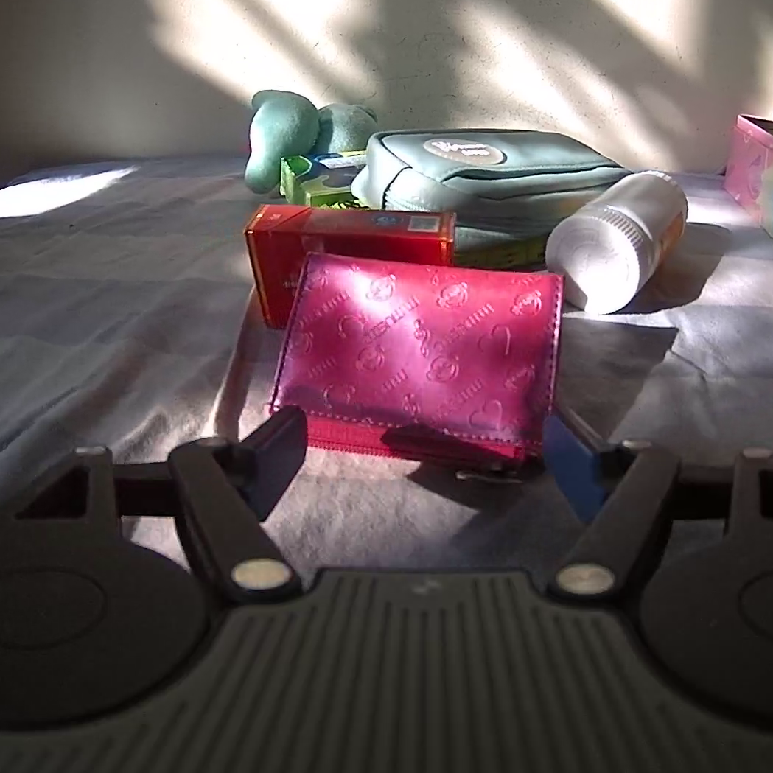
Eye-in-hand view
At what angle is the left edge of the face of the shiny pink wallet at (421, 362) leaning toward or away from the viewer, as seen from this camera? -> 5° away.
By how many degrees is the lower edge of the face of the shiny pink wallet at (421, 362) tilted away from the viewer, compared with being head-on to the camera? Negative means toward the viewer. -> -14
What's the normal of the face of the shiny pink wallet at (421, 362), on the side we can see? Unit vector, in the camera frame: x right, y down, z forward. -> [-0.14, -0.19, -0.97]
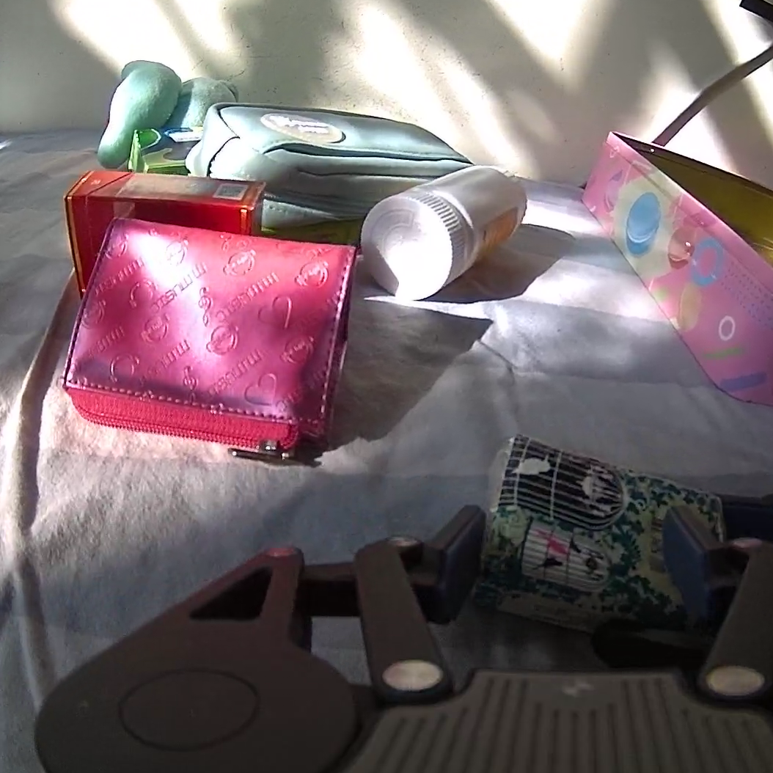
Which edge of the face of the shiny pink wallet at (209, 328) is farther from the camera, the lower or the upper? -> Upper.
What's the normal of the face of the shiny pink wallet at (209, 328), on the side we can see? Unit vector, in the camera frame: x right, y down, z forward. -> [0.09, -0.20, -0.98]
